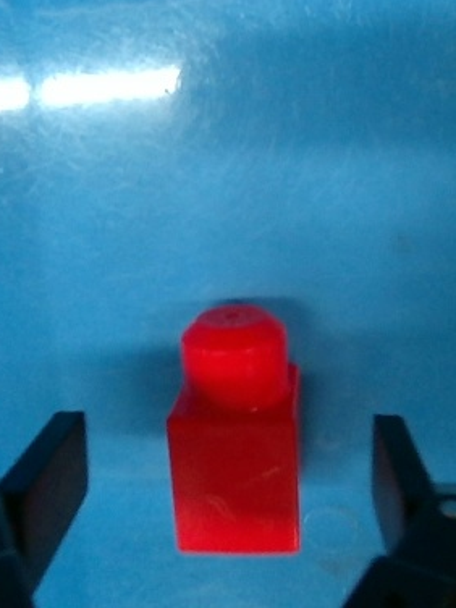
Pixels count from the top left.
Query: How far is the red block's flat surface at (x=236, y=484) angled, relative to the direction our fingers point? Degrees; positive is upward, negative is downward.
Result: -6
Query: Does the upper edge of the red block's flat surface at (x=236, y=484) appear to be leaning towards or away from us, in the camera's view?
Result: Towards.
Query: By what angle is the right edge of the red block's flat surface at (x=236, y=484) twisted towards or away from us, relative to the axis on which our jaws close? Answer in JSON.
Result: {"direction": "towards", "degrees": 3}
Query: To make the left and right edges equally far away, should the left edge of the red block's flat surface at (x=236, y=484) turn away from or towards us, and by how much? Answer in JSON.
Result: {"turn": "towards", "degrees": 7}
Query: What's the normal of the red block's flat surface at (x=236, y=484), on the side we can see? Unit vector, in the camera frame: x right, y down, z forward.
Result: x=-0.12, y=0.31, z=-0.94
